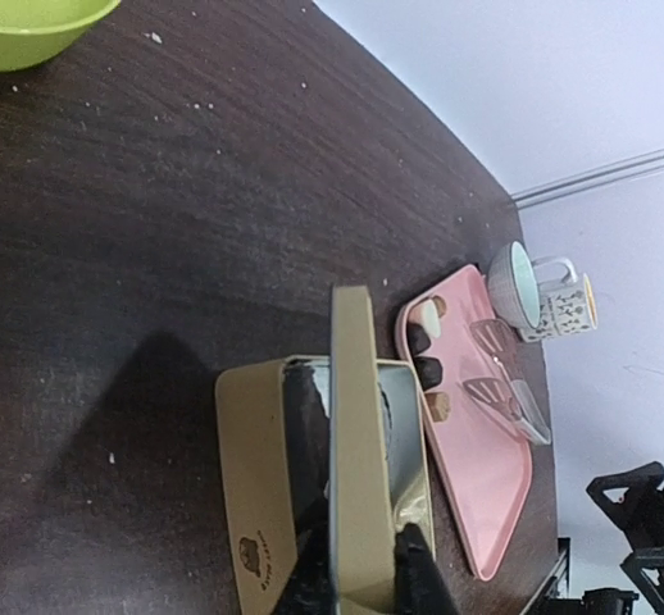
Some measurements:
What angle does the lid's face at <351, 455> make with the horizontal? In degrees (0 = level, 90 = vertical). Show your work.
Normal (right, down, forward): [0.04, -0.77, -0.64]
Up: [0.74, -0.22, -0.63]
Result: 53 degrees
